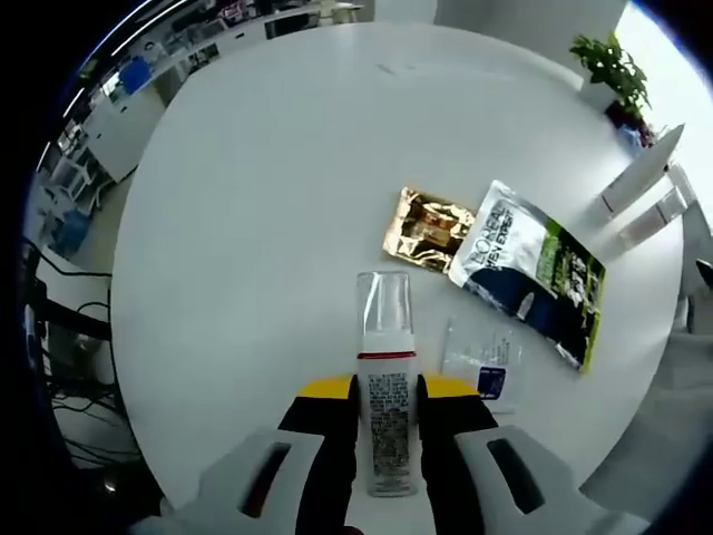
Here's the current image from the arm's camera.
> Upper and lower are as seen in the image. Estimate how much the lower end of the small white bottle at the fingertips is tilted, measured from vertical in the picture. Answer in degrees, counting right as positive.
4
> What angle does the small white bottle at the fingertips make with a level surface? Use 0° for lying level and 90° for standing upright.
2 degrees.
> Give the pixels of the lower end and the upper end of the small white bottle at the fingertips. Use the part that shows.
(394, 496) and (379, 271)
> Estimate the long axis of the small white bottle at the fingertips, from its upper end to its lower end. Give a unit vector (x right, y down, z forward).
(0.03, 0.94, -0.33)
